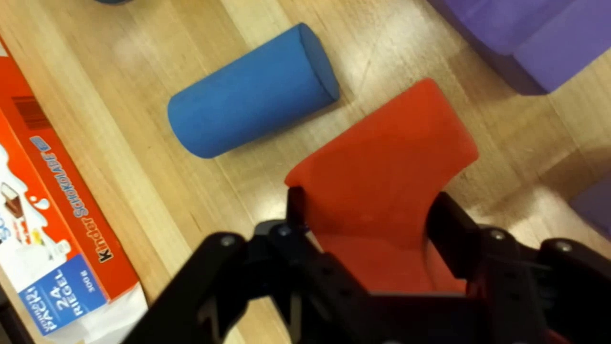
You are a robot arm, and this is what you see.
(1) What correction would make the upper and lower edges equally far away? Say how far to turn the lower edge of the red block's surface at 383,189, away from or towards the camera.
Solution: Turn it towards the camera by 7°
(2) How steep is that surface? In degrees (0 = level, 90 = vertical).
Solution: 12°
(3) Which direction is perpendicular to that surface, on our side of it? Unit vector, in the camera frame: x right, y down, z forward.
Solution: x=-0.14, y=0.08, z=-0.99
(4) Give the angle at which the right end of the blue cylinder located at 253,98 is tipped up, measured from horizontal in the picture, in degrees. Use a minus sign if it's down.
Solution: 28
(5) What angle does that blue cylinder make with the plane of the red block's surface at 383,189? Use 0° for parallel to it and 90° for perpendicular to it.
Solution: 12°
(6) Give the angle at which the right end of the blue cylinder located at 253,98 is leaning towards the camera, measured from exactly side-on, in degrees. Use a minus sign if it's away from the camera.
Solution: 25
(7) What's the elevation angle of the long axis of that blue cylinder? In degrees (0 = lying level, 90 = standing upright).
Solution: 0°
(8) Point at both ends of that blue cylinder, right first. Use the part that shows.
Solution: 328,58 and 177,139
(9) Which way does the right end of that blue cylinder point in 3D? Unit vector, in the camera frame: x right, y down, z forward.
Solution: x=0.86, y=-0.36, z=-0.36
